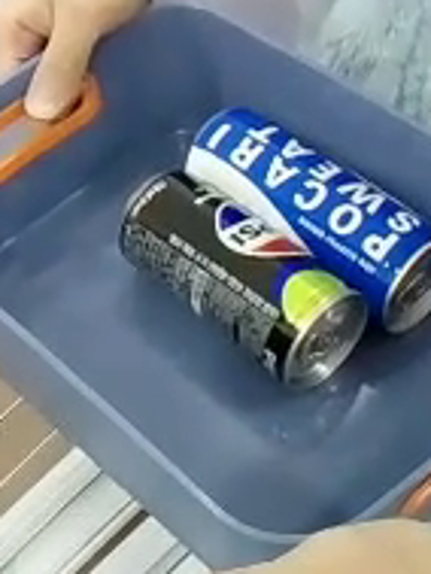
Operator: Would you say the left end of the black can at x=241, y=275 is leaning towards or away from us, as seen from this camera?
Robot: away
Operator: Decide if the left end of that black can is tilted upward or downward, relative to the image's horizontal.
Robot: up
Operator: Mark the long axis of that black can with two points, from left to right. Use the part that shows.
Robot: x=132, y=198 and x=348, y=355
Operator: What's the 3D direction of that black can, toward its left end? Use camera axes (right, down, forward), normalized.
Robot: [-0.71, -0.53, 0.46]
